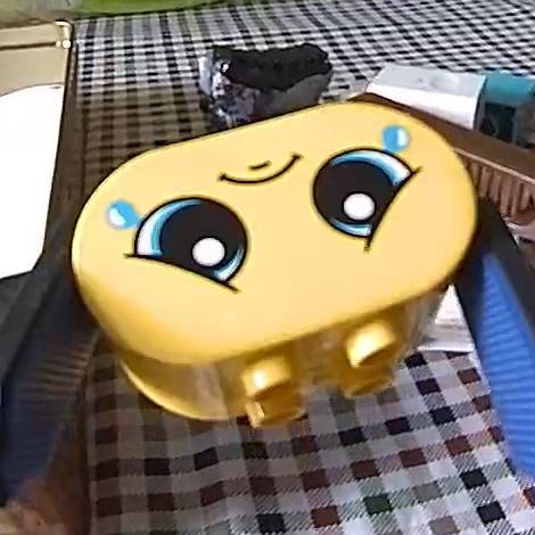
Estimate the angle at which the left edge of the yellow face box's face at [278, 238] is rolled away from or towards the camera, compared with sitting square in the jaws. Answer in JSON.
{"direction": "none", "degrees": 0}

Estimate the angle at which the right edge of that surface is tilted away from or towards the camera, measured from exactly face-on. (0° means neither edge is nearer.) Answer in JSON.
{"direction": "none", "degrees": 0}

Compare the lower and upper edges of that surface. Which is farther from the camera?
the upper edge

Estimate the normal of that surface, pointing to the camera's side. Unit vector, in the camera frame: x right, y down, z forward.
(-0.01, -0.46, -0.89)

